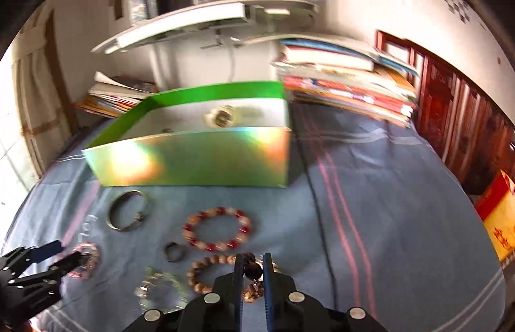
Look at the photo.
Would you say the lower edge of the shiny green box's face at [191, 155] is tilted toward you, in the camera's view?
No.
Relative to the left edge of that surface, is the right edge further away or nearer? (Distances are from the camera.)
Nearer.
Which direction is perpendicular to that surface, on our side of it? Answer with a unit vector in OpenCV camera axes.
x=-0.08, y=0.62, z=-0.78
